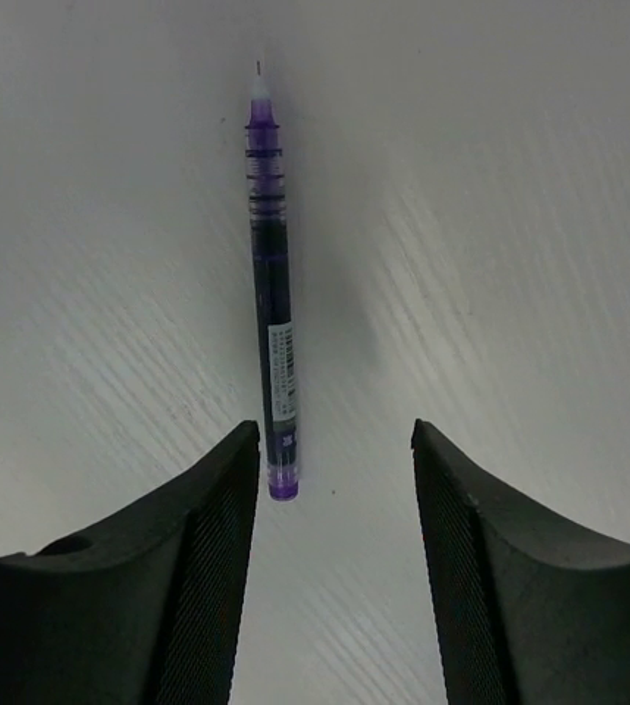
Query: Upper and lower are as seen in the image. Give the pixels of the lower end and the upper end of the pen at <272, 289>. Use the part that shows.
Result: <285, 500> and <258, 62>
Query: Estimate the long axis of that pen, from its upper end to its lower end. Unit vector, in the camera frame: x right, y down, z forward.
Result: (0.03, 0.94, 0.34)
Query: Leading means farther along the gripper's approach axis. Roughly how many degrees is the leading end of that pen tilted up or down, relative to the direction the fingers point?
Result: 61 degrees up
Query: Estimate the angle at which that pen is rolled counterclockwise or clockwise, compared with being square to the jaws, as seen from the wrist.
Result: 1 degree counterclockwise
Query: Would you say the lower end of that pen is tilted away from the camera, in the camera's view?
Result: Yep
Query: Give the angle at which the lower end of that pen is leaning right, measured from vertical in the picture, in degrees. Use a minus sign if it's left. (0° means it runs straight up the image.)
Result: 3
